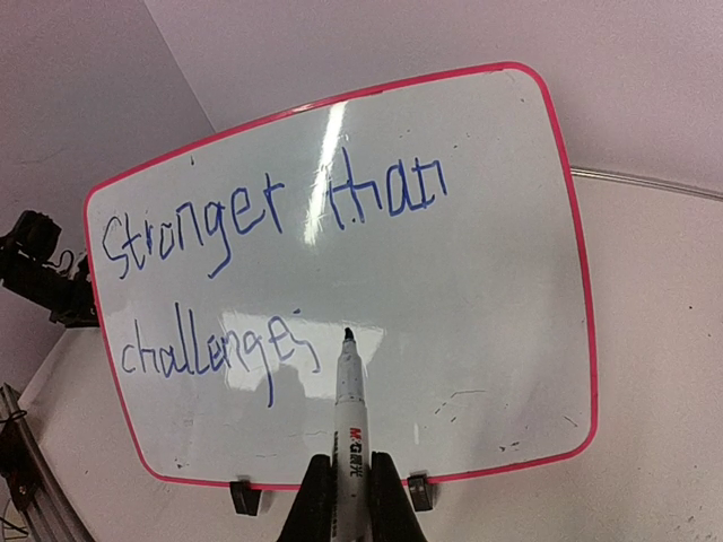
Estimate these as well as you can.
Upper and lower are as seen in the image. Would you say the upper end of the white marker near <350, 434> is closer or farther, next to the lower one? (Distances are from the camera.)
farther
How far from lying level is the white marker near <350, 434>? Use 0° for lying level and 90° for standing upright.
16°
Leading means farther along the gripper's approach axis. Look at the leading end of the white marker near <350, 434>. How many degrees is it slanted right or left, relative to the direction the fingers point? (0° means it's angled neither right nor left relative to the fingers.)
left by 1°
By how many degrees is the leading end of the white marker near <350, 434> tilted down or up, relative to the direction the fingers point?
up by 4°
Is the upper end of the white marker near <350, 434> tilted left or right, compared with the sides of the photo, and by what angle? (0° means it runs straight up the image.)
left by 1°
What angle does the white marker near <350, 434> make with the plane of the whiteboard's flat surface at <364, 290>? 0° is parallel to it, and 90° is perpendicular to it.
61°
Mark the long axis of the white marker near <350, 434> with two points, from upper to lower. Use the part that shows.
<348, 328> and <352, 541>
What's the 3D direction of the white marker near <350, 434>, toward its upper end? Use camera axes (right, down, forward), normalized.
[-0.04, -0.51, 0.86]
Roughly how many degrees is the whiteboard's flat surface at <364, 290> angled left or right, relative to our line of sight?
left by 10°
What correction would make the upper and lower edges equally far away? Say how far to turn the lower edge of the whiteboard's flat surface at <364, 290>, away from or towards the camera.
turn it towards the camera by 7°
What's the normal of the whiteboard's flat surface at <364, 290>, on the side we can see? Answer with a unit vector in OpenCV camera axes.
[-0.17, 0.07, -0.98]
